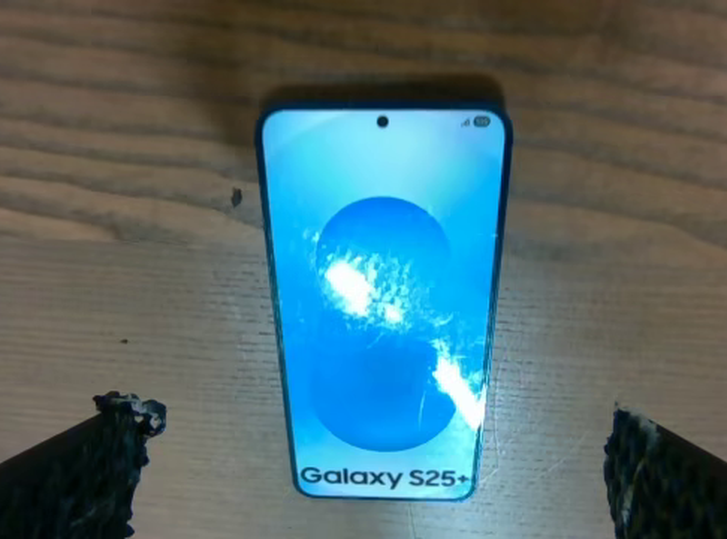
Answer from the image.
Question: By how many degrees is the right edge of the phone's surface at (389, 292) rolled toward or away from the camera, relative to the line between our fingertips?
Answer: Toward by 2°.

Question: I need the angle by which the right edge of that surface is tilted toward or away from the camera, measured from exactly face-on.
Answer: Toward by 1°.

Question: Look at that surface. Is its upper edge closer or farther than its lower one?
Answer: Closer.

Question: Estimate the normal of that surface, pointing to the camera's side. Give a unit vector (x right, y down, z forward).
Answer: (-0.07, 0.40, -0.92)

